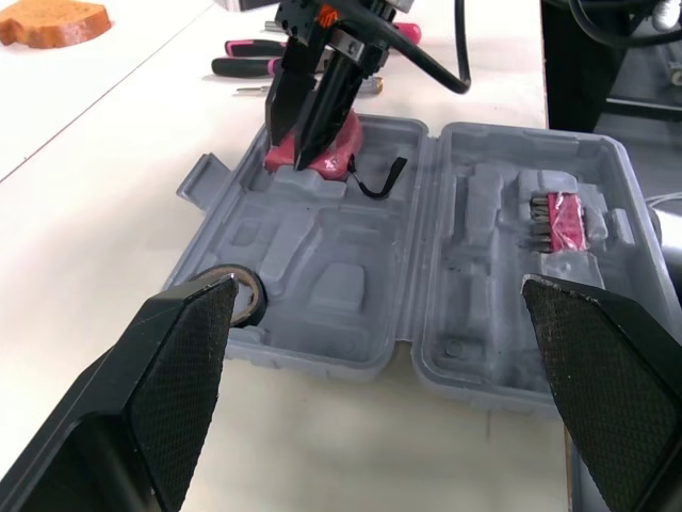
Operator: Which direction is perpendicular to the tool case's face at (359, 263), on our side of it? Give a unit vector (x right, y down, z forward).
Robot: [-0.04, -0.63, -0.78]
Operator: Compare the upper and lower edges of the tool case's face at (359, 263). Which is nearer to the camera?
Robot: Lower
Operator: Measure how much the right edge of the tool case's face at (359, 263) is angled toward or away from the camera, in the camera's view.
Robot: 0 degrees
